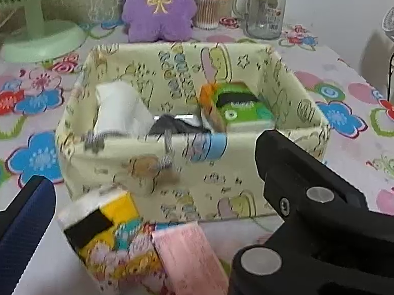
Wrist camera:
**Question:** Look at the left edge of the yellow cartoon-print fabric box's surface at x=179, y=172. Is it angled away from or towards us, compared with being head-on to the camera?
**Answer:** Towards us

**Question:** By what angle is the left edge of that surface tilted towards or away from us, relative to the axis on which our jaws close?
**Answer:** 5° towards us

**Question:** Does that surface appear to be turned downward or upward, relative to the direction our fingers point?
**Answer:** Downward

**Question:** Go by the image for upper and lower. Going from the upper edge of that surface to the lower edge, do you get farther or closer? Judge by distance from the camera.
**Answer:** Farther

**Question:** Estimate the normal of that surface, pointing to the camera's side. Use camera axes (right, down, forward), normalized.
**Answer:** [0.14, 0.69, -0.71]

